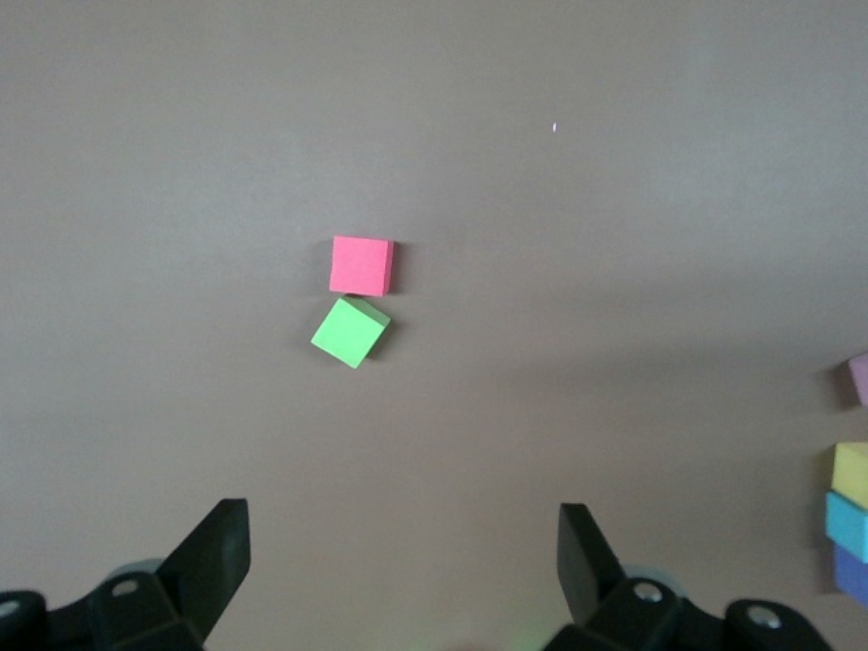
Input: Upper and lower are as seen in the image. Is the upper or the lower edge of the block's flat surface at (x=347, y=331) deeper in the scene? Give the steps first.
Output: Normal (right, down, forward): (-0.04, 0.16, -0.99)
Result: The lower edge.
